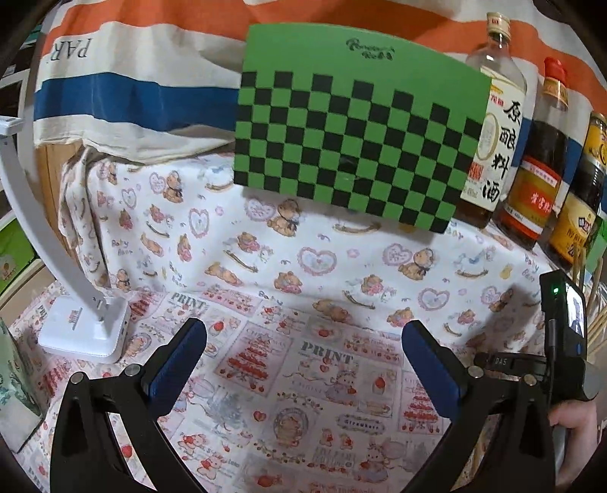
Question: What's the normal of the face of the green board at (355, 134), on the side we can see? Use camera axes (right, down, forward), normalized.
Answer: [-0.23, 0.53, -0.81]

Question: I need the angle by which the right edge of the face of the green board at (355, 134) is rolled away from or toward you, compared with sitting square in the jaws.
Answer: Toward by 14 degrees.

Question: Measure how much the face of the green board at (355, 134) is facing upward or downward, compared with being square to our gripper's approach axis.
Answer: Down by 20 degrees.

